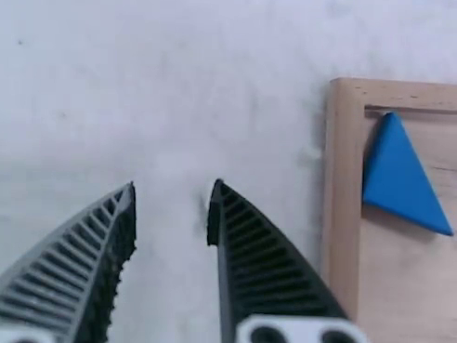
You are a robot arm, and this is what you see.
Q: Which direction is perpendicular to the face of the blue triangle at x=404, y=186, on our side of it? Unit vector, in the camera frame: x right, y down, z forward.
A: [0.15, 0.02, -0.99]
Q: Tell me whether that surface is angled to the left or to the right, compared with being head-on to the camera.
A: Right
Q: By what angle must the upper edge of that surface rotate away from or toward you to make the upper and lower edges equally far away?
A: Turn it 2° away from me
